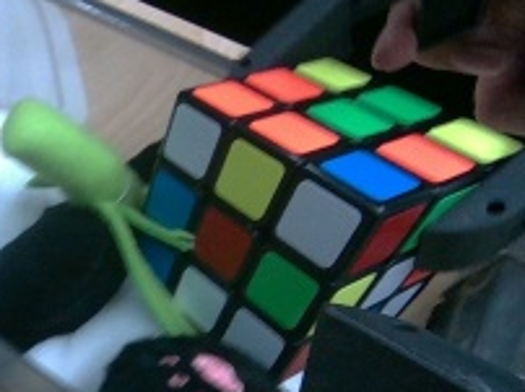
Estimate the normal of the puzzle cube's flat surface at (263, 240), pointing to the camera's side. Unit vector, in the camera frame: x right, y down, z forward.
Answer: (-0.61, 0.21, -0.76)
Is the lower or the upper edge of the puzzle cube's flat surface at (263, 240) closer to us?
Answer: The upper edge.
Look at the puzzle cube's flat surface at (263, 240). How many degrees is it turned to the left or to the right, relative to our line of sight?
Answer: 39 degrees to the left.
